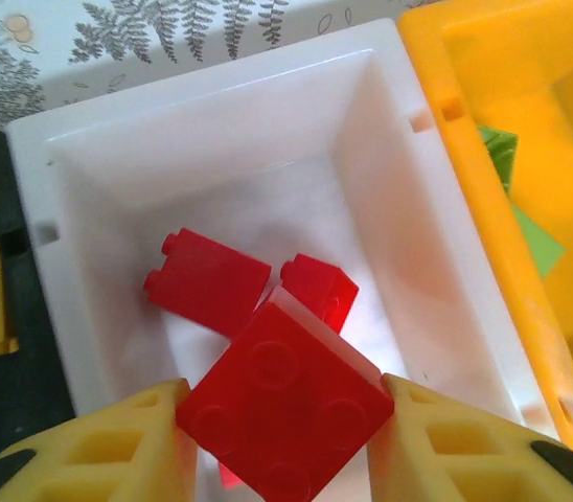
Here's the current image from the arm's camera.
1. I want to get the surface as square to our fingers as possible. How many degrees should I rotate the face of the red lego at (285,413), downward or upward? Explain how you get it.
Normal (right, down, forward): [0.01, 0.03, -1.00]
Fingers: [-0.03, -0.43, 0.90]
Result: turn it downward by 24°
